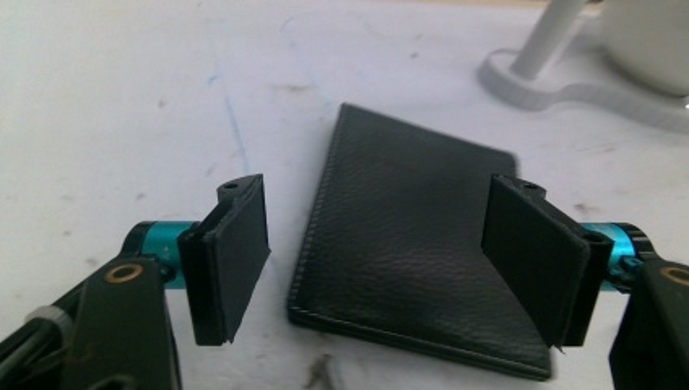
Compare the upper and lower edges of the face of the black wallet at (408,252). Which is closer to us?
Lower
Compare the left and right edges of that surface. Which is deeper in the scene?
Right
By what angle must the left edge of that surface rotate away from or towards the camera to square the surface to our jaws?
Turn it 11 deg away from the camera
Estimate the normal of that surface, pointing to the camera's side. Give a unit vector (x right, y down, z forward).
[0.19, -0.60, -0.77]
